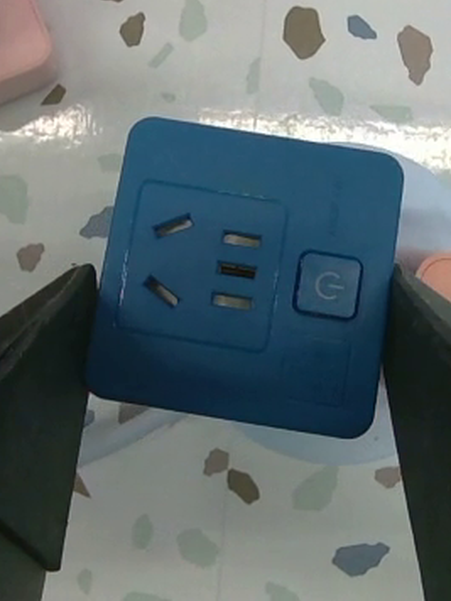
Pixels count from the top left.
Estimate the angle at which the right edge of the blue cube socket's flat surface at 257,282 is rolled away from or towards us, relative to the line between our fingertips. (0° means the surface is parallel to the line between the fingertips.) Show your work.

Normal (right, down, forward): (-0.03, 0.07, -1.00)
Line between the fingertips: (1.00, 0.00, -0.03)
Result: 0°

